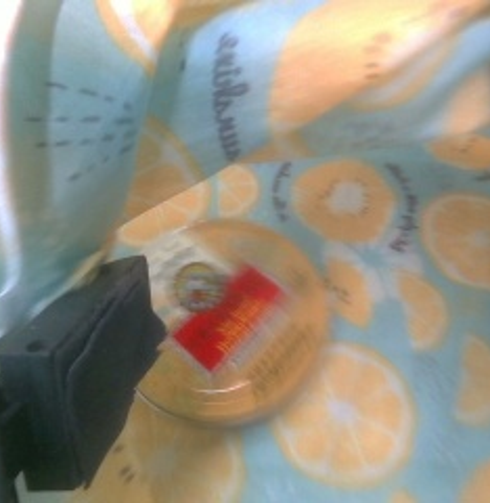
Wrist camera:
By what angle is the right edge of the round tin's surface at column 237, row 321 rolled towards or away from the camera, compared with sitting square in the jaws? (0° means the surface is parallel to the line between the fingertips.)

7° away.

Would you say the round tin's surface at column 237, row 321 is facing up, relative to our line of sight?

Yes.

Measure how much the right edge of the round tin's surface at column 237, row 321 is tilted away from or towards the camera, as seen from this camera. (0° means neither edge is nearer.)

2° away.

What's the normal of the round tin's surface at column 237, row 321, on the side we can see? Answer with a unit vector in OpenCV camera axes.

[0.05, -0.52, -0.85]

